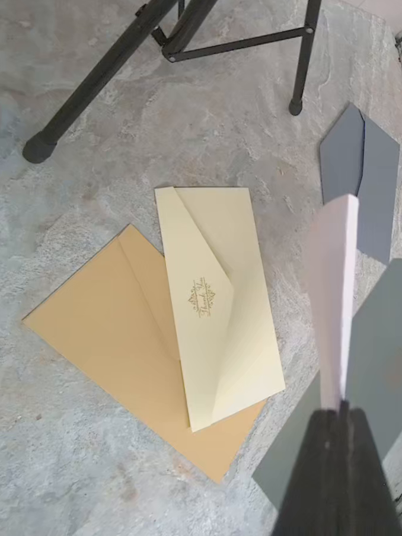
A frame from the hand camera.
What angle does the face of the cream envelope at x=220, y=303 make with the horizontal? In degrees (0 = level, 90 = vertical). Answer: 0 deg.
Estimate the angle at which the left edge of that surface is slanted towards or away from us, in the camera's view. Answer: Towards by 26 deg.
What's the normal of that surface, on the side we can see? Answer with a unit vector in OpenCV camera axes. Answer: x=0.40, y=-0.15, z=-0.90
